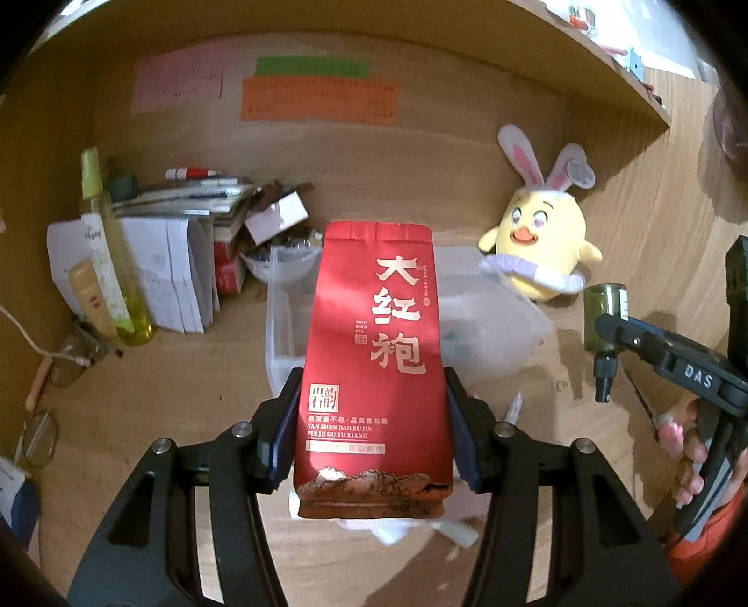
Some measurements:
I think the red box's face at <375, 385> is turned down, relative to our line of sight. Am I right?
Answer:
No
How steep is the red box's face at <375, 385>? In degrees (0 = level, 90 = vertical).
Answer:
18°
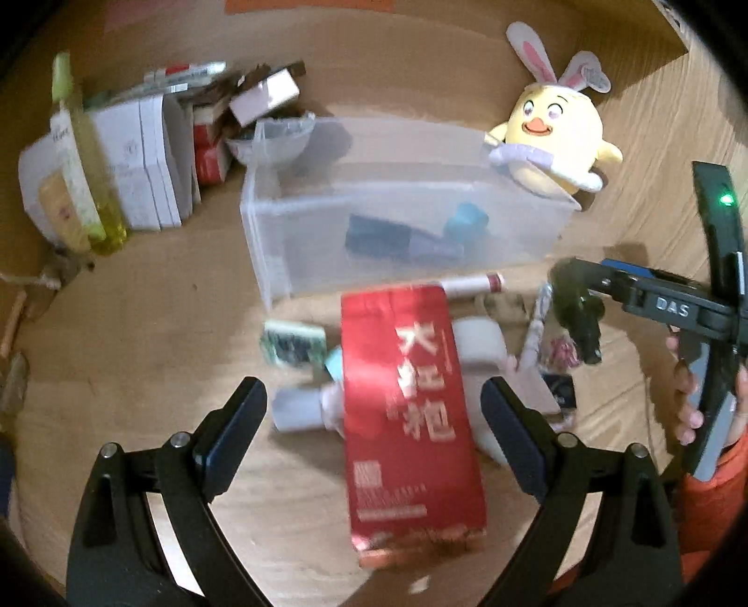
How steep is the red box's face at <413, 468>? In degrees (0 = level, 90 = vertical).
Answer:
9°
